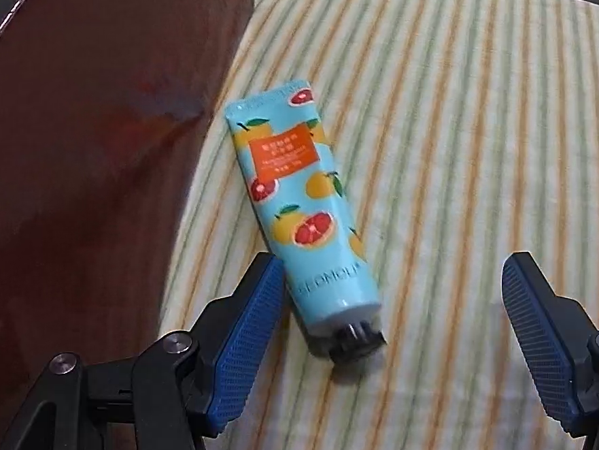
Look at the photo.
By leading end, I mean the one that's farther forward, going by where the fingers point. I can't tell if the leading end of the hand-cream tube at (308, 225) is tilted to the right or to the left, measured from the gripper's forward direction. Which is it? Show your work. Ends: upper (266, 88); lower (359, 359)
Axis, lower to upper (right, down, forward): (-0.26, -0.80, 0.54)
Fingers: (0.20, -0.42, 0.88)
Result: Left
